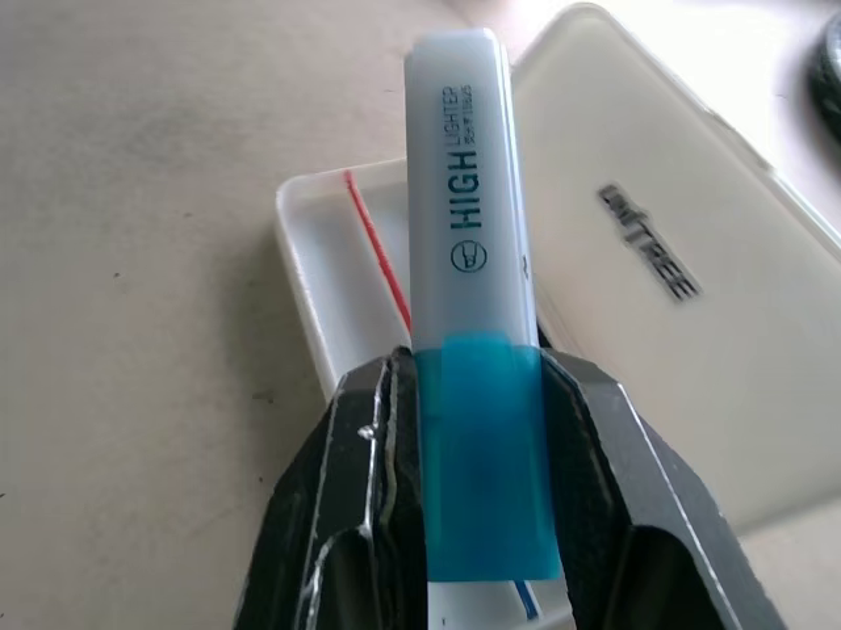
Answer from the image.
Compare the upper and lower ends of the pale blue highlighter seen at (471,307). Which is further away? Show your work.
Ends: upper (451,33); lower (489,581)
Axis, lower to upper (right, down, forward): (-0.03, -0.93, 0.36)
Result: The upper end.

